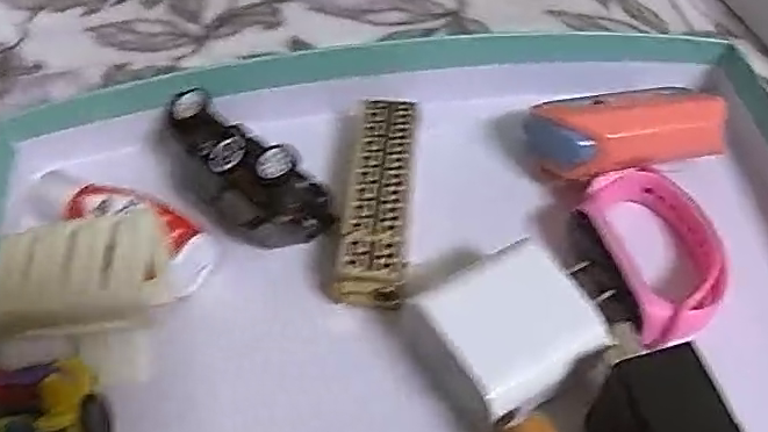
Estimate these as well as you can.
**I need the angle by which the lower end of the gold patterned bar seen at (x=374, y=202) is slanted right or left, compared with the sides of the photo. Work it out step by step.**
Ends: lower (x=367, y=306); upper (x=381, y=98)
Result: Left by 4 degrees

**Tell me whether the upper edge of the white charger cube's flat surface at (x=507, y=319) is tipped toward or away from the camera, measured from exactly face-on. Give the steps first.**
Normal (right, down, forward): [0.01, -0.60, -0.80]
Result: Away

